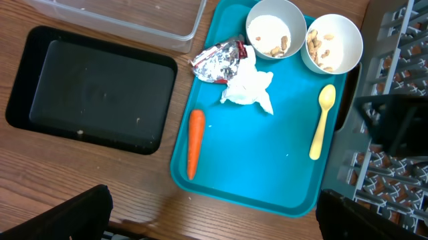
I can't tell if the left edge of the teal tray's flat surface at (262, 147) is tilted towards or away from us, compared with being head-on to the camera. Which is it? Towards.
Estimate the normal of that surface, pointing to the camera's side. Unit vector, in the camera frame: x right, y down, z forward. x=0.08, y=-0.05, z=-1.00
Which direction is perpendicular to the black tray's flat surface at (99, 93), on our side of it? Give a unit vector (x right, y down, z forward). x=0.09, y=-0.04, z=-1.00
